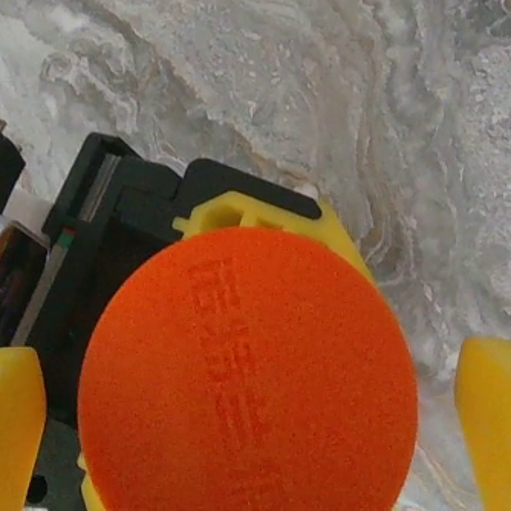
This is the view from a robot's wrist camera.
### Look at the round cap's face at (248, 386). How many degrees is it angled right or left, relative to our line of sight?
0 degrees

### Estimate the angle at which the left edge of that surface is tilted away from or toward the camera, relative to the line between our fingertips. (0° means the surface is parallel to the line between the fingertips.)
0 degrees

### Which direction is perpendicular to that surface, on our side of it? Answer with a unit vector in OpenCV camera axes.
[0.01, 0.00, -1.00]

